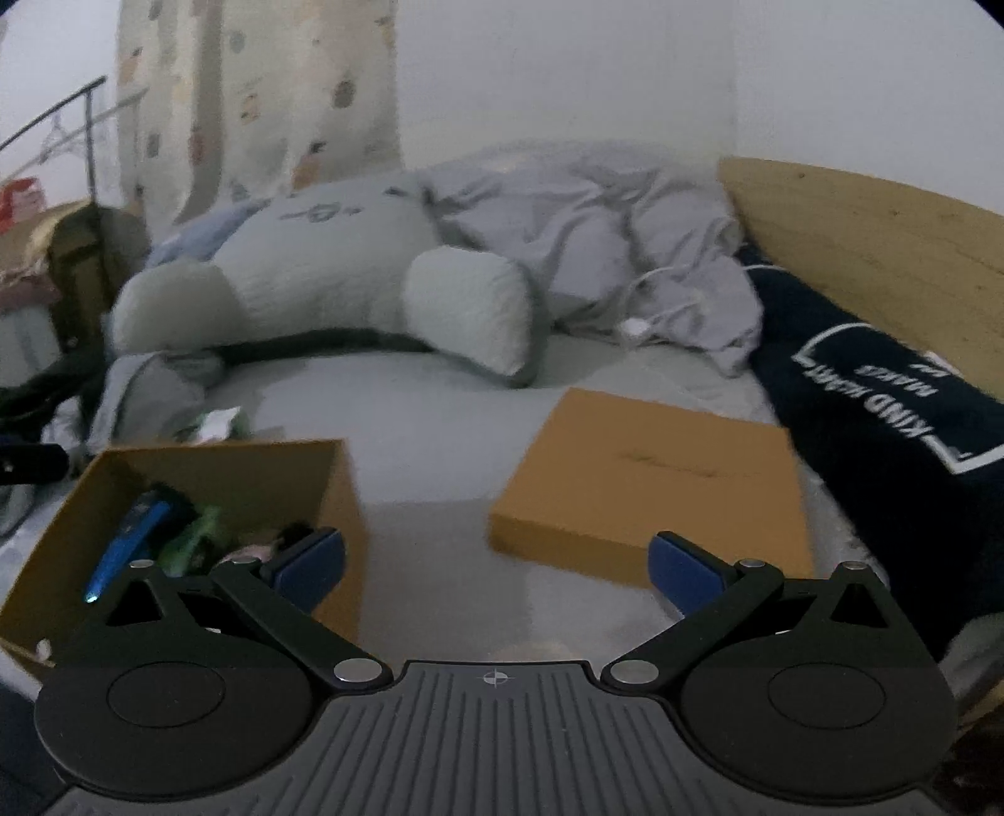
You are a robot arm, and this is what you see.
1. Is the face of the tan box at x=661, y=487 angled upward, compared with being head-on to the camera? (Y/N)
Y
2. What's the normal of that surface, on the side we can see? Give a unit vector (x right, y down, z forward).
(-0.02, -0.86, -0.51)
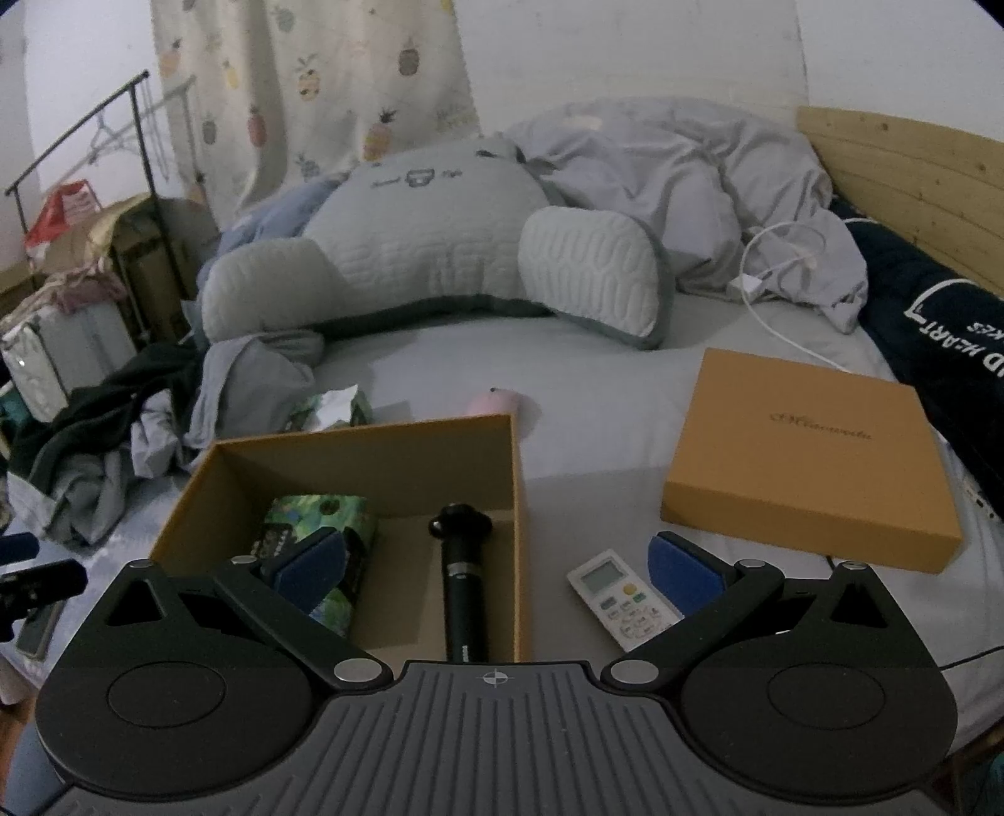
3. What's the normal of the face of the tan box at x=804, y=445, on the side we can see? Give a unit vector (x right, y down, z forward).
(-0.15, -0.81, -0.56)
